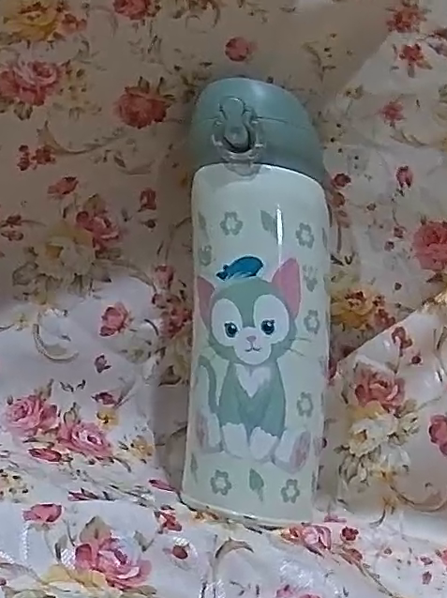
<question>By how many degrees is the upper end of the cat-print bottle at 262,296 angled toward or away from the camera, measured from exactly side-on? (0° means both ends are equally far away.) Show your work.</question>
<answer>Ends: upper 248,77; lower 244,517
Axis, lower to upper (right, down, forward): (0.08, -0.99, 0.11)
Result: 8° away</answer>
